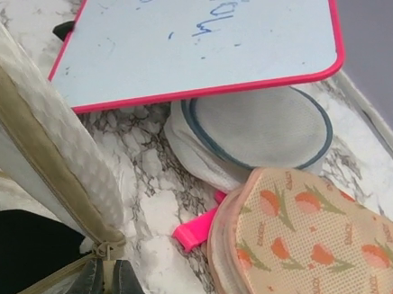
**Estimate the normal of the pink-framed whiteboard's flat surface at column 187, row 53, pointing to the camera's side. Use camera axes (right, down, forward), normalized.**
x=-0.19, y=-0.68, z=-0.71

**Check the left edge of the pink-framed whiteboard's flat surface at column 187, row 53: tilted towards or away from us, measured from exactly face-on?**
away

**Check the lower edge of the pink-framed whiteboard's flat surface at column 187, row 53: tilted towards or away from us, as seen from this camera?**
towards

